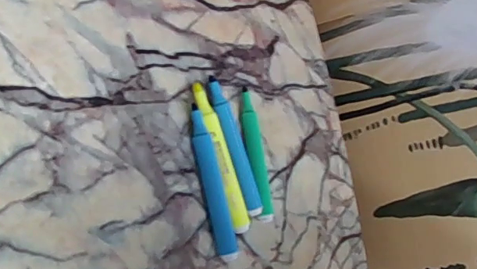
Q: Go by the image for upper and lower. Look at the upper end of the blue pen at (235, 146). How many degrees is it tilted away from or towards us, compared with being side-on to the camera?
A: towards us by 5 deg
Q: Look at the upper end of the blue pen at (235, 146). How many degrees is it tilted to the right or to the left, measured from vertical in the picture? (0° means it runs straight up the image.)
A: to the left by 19 deg
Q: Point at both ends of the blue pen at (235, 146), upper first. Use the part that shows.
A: (212, 78) and (258, 214)
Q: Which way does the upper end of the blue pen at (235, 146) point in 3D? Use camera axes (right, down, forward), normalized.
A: x=-0.32, y=-0.95, z=-0.07
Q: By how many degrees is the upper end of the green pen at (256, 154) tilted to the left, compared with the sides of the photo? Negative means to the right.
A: 12
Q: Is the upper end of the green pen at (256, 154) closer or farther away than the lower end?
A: farther away
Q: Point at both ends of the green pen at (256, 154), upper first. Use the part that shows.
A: (242, 89) and (270, 220)
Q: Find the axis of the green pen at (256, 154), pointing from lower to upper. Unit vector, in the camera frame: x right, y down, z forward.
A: x=-0.20, y=-0.96, z=0.21
